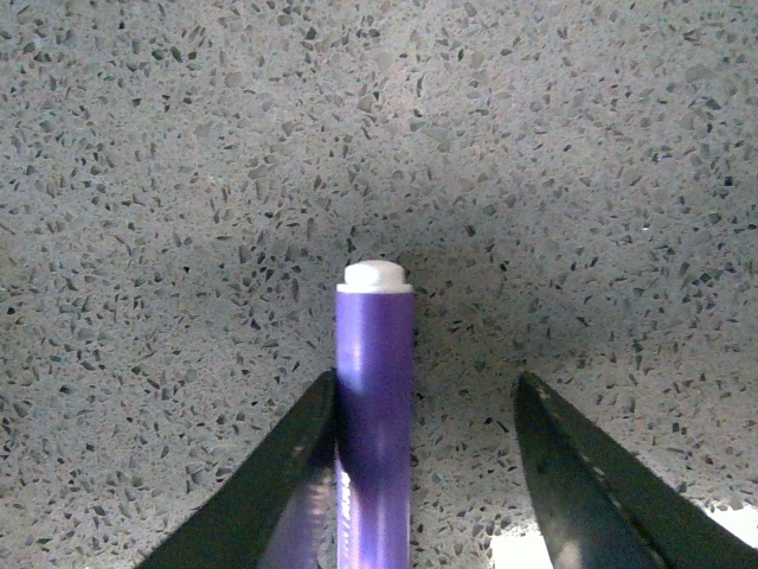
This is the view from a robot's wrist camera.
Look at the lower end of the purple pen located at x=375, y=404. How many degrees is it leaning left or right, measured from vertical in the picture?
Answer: 1° left
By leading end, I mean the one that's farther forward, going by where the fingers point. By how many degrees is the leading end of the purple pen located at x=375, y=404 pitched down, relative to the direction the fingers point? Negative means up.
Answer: -64
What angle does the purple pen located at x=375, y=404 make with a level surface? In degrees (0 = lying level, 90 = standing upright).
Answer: 2°
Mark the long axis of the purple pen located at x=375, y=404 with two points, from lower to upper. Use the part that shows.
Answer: x=372, y=568 and x=377, y=261
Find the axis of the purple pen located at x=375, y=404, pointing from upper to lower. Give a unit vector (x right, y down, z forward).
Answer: (-0.01, 1.00, 0.06)
